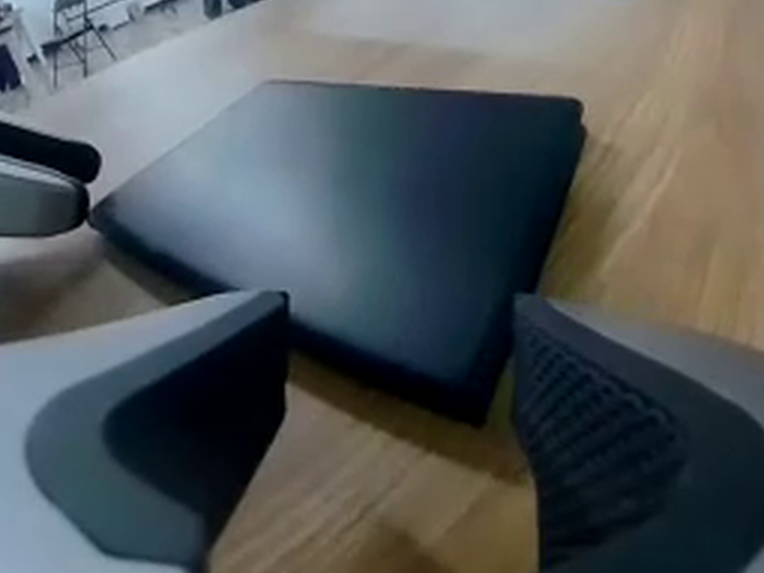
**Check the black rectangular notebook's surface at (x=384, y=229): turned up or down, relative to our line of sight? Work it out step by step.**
Normal (right, down, forward): x=-0.24, y=-0.59, z=-0.77
Result: Up.

